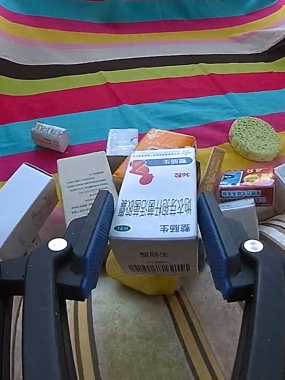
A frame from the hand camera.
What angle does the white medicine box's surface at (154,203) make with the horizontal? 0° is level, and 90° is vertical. 17°
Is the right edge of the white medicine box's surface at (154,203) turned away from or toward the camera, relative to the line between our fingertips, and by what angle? 10° toward the camera
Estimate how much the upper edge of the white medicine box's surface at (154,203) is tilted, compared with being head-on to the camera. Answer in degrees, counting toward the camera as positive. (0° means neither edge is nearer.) -40
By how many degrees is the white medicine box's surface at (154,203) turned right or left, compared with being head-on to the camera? 11° left
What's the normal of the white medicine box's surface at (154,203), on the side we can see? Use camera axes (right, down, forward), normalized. [-0.19, -0.67, -0.72]
